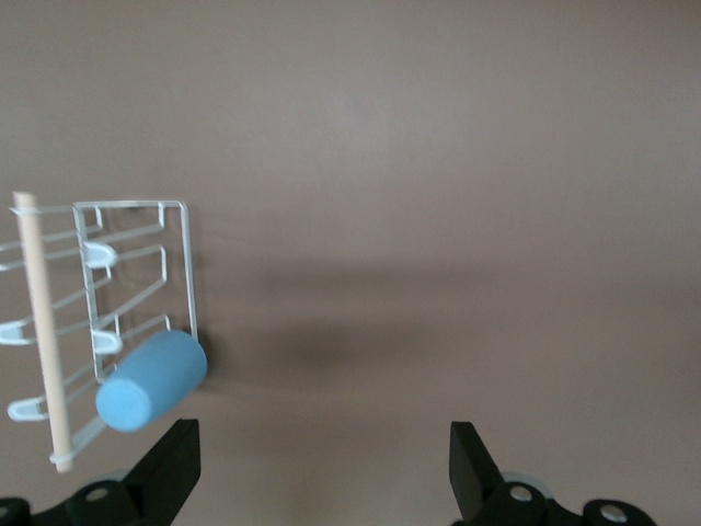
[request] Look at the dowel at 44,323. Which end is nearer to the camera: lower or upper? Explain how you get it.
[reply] Ends: upper 24,192; lower 64,456
Axis, lower to upper (right, down, forward): x=-0.01, y=-0.99, z=-0.17
Result: Upper
